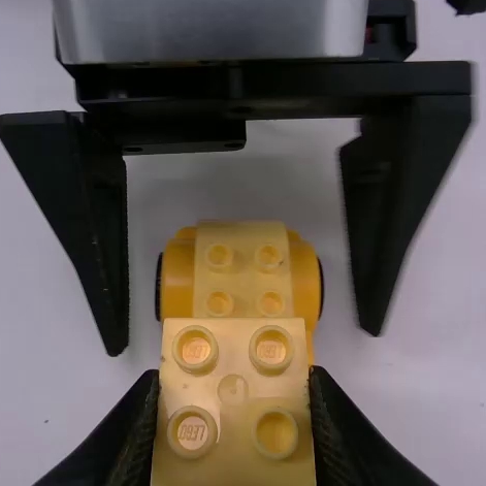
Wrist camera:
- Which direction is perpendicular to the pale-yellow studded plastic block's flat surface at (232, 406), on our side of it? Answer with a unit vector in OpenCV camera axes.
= x=0.03, y=-0.51, z=-0.86
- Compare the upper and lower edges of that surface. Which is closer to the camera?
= lower
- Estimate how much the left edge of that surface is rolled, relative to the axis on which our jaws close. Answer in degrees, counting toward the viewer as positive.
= 1
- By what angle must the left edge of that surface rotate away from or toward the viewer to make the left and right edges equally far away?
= 0 degrees
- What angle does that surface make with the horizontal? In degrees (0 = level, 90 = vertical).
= 4 degrees
